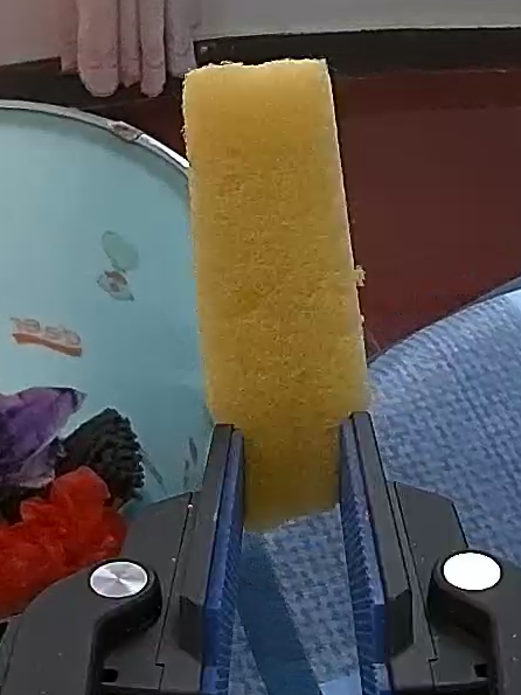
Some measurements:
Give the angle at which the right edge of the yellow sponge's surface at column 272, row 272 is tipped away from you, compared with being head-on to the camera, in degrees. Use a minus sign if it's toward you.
1
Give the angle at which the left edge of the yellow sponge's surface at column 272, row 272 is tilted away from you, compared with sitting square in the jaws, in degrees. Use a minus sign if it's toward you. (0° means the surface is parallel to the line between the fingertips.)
-1
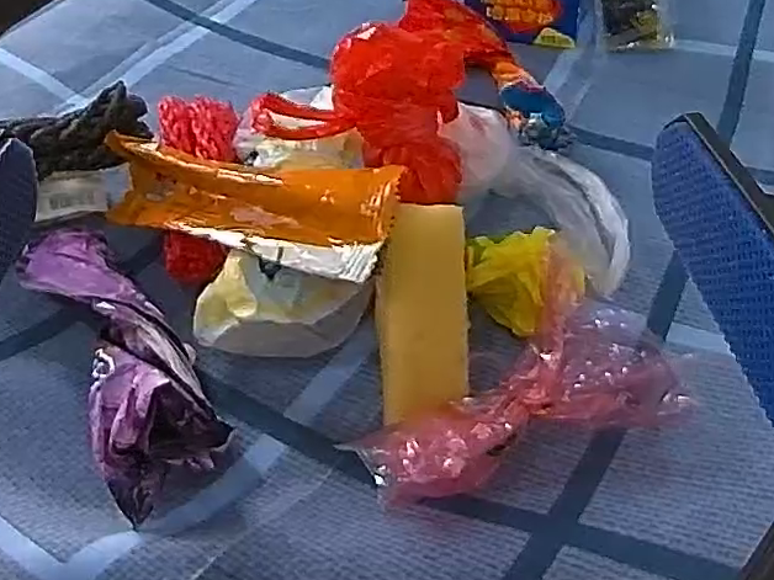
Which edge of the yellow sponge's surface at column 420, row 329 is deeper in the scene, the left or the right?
The right edge.
